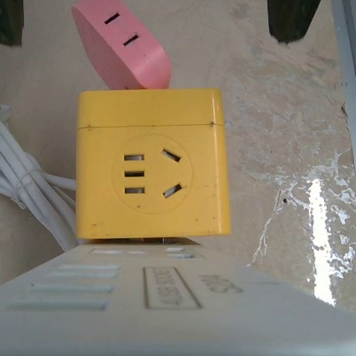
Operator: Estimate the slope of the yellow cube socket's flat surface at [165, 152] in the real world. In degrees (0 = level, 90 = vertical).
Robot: 19 deg
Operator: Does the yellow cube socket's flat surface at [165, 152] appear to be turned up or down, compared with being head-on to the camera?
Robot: up
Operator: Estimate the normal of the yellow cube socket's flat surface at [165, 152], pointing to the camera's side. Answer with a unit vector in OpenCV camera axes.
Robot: [0.09, -0.15, -0.98]
